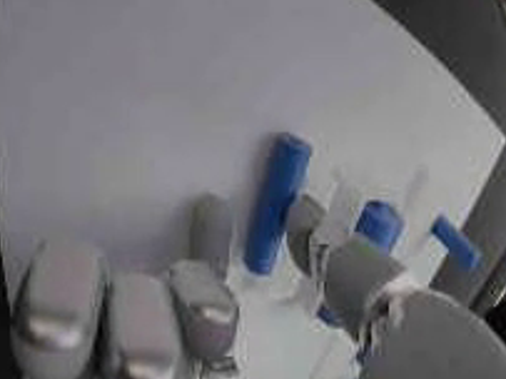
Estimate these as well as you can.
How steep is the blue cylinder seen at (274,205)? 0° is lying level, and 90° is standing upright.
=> 0 deg.
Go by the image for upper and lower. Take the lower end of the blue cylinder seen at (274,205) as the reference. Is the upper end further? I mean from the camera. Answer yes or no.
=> No.
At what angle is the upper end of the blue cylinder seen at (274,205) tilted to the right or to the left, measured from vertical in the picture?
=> Right by 17 deg.
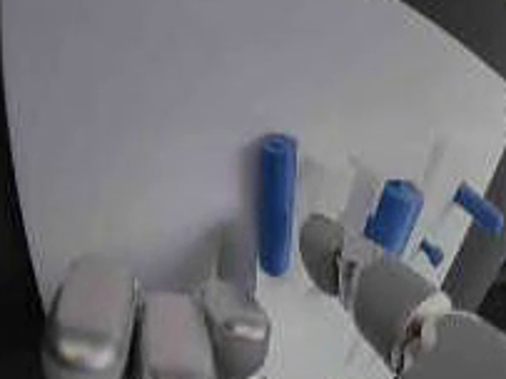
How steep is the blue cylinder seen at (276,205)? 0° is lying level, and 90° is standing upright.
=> 2 deg.
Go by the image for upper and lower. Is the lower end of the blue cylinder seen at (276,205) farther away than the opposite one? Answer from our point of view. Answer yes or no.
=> Yes.
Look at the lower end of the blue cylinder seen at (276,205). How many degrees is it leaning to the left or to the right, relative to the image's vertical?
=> Left by 1 deg.
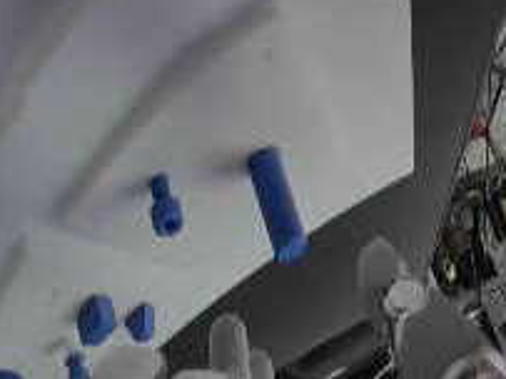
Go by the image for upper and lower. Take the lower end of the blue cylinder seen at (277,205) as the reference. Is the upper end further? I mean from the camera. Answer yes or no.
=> Yes.
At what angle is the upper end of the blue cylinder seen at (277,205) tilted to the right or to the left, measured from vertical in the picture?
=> Left by 16 deg.
